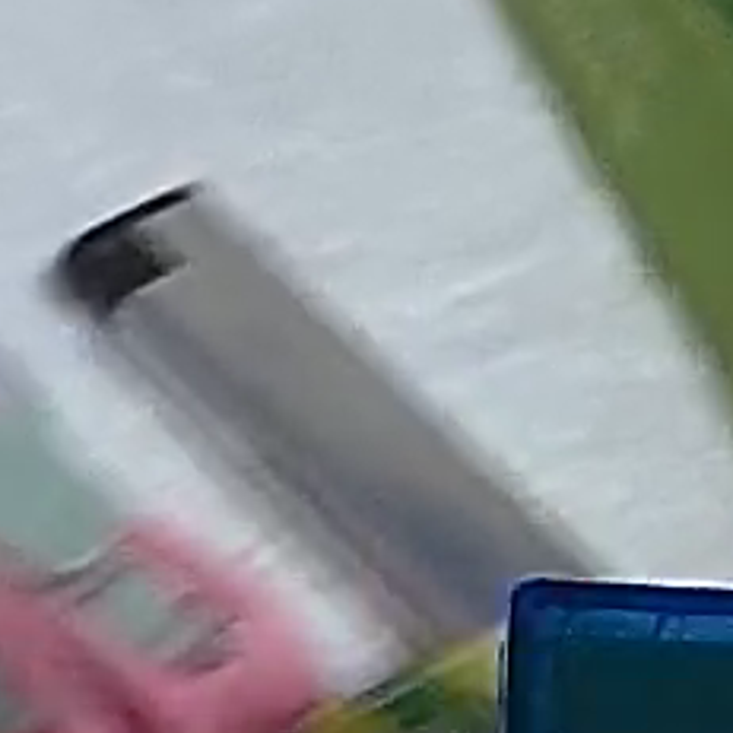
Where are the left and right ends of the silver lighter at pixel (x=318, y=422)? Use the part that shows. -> (x=105, y=206) and (x=535, y=635)
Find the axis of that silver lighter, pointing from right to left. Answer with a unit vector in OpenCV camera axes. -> (-0.65, -0.62, 0.45)
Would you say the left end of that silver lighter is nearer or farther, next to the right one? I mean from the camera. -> Farther
